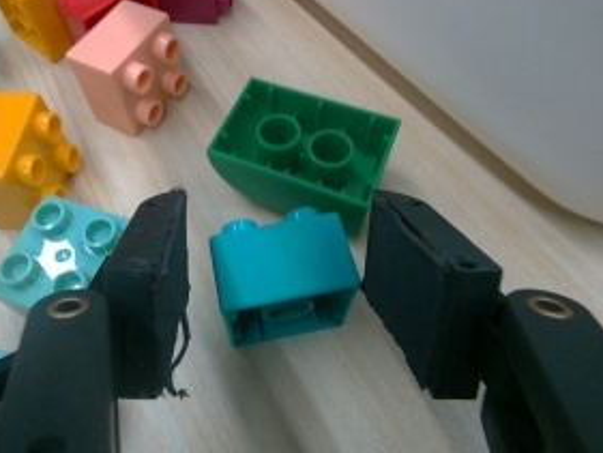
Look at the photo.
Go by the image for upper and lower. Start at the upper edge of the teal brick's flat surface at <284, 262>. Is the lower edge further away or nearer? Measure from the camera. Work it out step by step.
Normal (right, down, forward): x=0.08, y=-0.45, z=-0.89
Result: Nearer.
